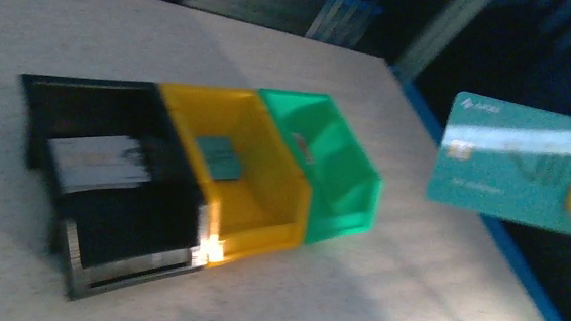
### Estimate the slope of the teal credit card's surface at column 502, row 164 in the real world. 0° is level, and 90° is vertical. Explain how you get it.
Normal (right, down, forward): (-0.07, 0.12, -0.99)
Up: (0.51, -0.61, -0.61)
Result: 60°.

